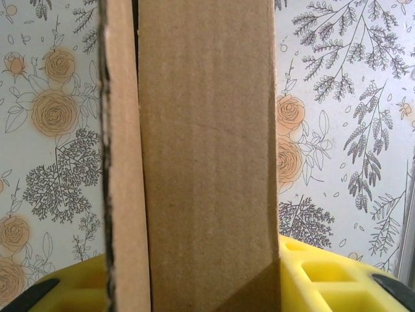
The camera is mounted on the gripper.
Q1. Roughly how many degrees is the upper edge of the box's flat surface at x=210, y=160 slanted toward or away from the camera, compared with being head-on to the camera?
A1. 2° toward the camera

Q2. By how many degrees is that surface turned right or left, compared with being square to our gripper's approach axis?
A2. 4° right

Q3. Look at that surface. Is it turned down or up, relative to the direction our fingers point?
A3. up

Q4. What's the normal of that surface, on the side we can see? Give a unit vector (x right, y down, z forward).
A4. x=0.05, y=0.02, z=-1.00

